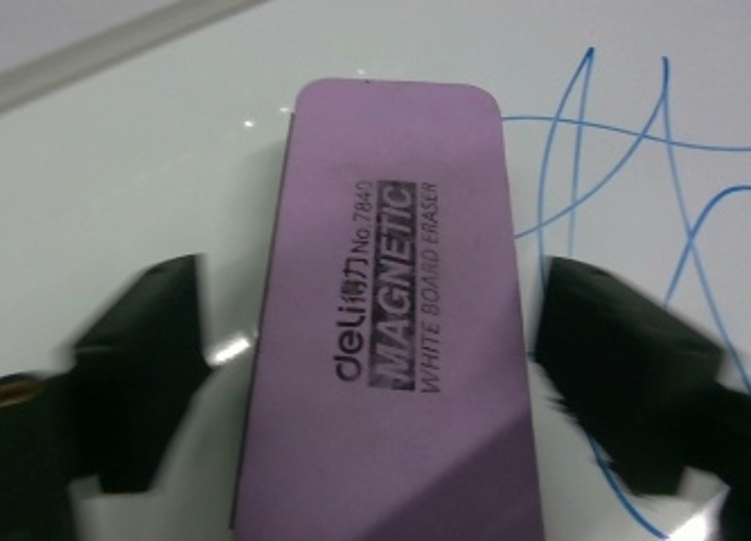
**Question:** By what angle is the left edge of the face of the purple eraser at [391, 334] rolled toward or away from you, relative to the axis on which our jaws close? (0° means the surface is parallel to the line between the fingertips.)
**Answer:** 0°

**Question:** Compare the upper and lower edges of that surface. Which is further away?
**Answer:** Upper

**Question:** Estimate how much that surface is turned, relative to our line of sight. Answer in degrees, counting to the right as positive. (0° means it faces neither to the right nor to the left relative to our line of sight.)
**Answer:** 8

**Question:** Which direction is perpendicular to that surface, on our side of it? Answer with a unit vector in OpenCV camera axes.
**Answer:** [0.09, -0.40, -0.91]

